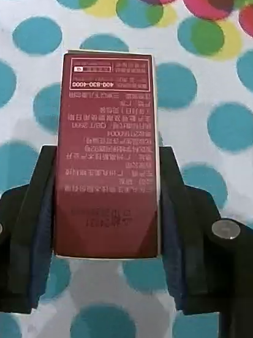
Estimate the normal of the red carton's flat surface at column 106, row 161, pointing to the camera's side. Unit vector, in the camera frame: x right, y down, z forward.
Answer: [0.13, -0.19, -0.97]
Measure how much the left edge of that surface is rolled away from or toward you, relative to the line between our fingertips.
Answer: toward by 4 degrees
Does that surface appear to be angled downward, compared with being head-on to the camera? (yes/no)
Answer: no
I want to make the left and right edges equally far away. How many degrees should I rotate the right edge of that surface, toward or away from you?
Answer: turn it toward me by 5 degrees
